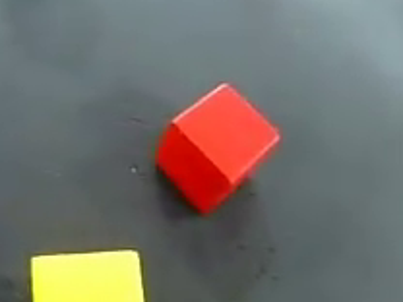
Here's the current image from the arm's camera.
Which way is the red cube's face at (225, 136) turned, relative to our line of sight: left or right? right
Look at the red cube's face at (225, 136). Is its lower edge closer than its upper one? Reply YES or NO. YES
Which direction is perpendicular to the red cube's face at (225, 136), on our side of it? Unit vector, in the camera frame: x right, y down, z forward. x=0.29, y=-0.49, z=-0.82
